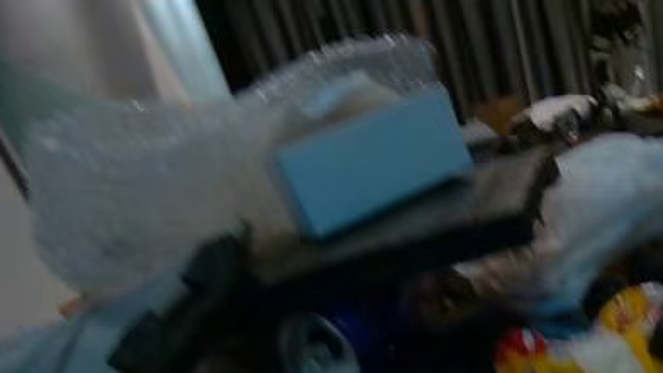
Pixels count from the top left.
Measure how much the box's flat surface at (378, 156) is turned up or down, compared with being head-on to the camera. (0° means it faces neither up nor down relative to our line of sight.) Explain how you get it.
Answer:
Normal (right, down, forward): [0.20, -0.06, -0.98]
Result: up by 5 degrees
